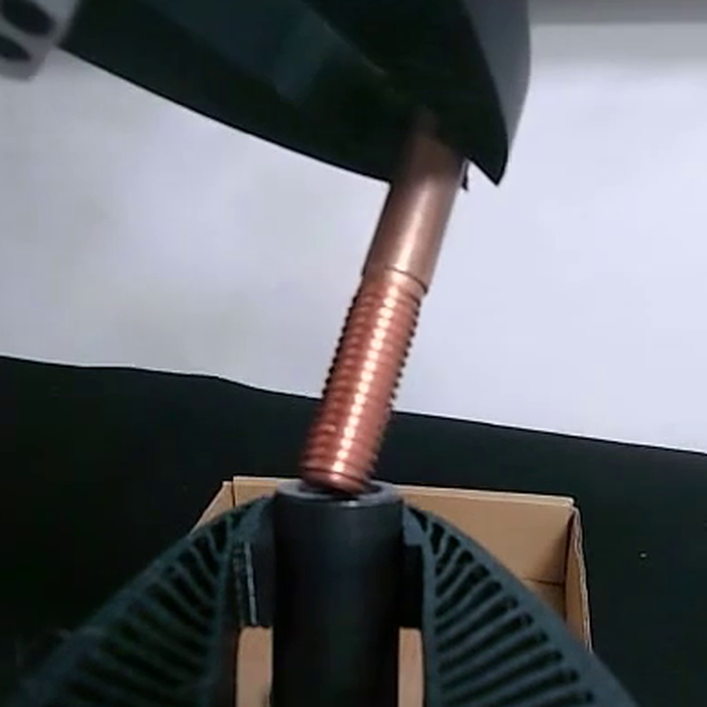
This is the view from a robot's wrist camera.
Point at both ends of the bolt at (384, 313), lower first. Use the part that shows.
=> (330, 490) and (441, 127)
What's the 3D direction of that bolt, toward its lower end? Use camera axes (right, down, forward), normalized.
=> (-0.29, 0.95, -0.14)
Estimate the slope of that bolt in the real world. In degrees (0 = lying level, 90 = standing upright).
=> 55°.
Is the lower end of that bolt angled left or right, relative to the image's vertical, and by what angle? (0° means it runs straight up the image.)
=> Left by 17°.
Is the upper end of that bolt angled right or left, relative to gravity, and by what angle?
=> Right by 21°.
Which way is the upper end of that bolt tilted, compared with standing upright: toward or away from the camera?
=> Away from the camera.
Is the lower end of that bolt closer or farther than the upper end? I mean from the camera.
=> Closer.
